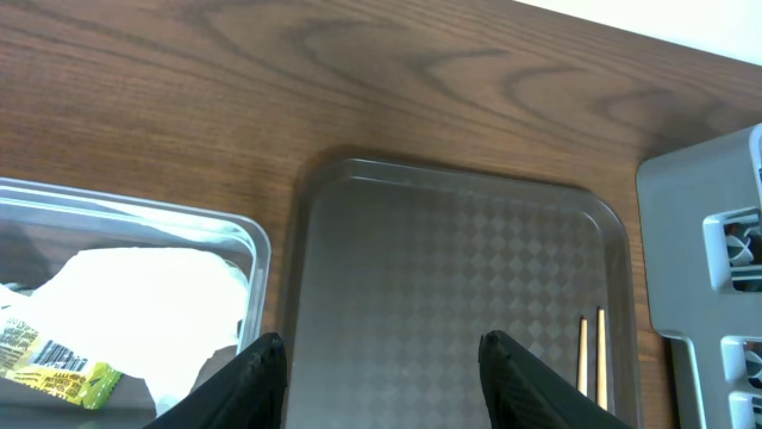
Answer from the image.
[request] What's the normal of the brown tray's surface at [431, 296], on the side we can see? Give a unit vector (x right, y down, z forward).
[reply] (0.21, -0.23, -0.95)
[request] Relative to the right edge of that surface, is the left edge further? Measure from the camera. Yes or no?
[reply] No.
